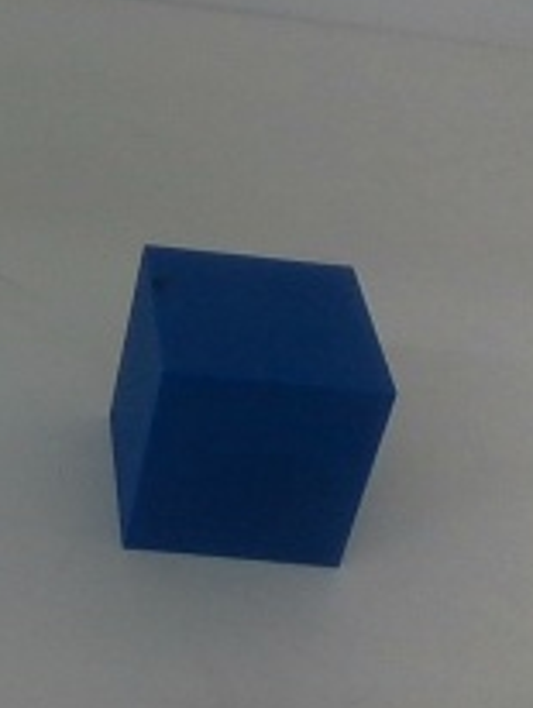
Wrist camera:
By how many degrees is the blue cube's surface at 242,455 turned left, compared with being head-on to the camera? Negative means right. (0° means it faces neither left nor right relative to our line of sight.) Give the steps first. Normal (right, down, forward): (0.12, 0.63, -0.77)
Result: -8
